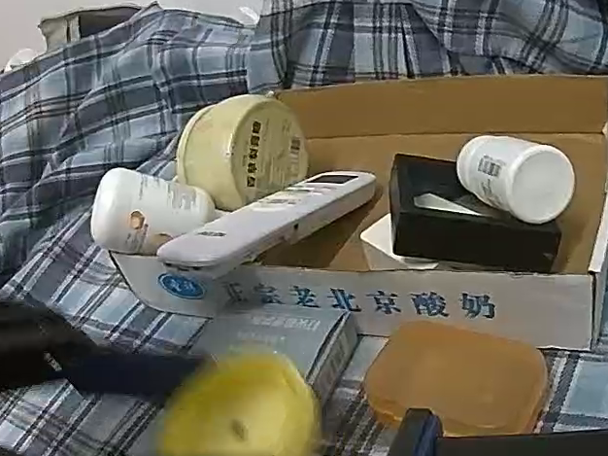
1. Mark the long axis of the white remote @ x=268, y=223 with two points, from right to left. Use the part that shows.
x=375, y=178 and x=164, y=271
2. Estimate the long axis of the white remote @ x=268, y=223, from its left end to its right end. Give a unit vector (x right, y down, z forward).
x=0.61, y=-0.27, z=0.75
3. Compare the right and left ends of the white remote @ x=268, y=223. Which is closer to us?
Left.
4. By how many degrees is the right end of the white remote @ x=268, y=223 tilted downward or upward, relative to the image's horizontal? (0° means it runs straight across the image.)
24° up.
